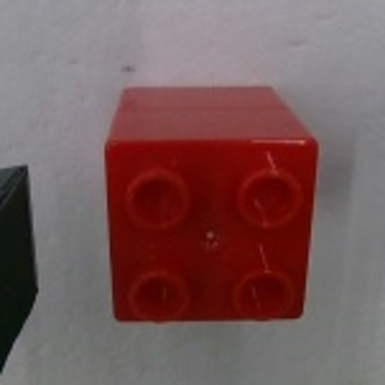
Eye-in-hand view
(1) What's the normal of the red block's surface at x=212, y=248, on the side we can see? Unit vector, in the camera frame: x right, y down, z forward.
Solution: [0.06, 0.29, -0.95]
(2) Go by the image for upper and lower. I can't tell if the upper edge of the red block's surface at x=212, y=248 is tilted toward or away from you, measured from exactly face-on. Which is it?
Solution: toward
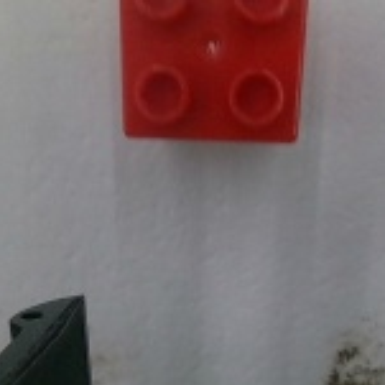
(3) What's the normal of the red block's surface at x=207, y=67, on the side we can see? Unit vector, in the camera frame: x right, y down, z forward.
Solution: [-0.09, 0.17, -0.98]
